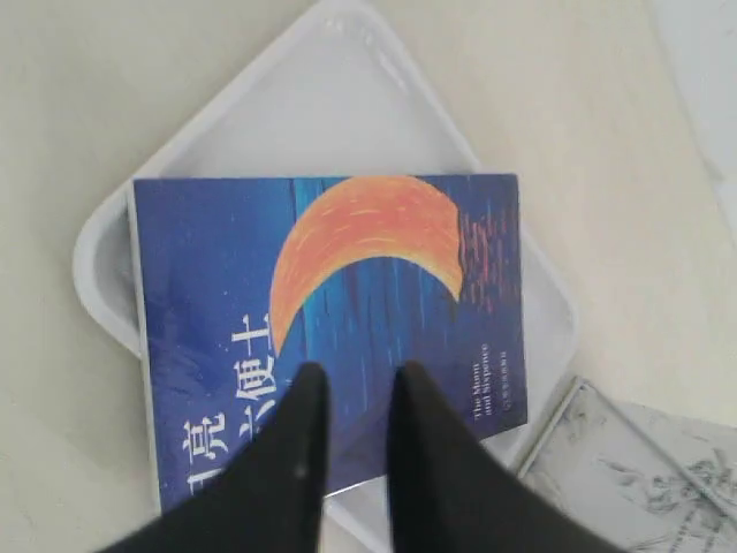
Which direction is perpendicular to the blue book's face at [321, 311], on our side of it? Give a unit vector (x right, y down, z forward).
x=0.57, y=0.06, z=-0.82
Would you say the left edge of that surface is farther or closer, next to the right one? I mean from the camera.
Closer
